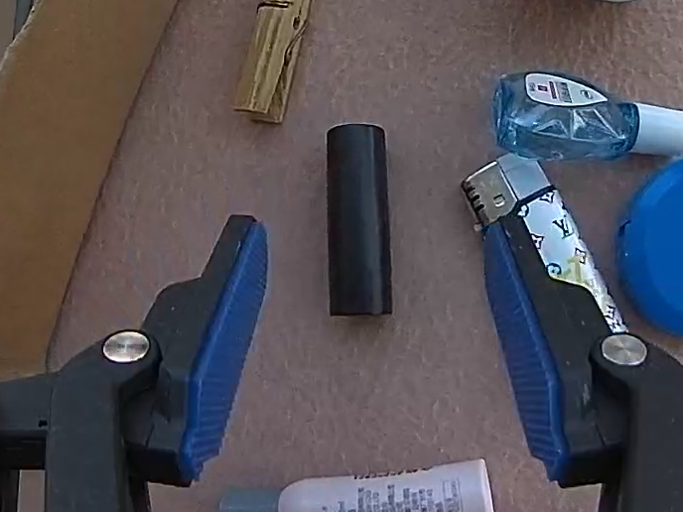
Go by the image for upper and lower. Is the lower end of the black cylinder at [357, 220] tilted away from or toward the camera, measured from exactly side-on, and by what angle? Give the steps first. Ends: lower [357, 316]; upper [357, 123]
Axis, upper to lower (right, down, forward): (-0.01, 1.00, -0.07)
Result: 8° toward
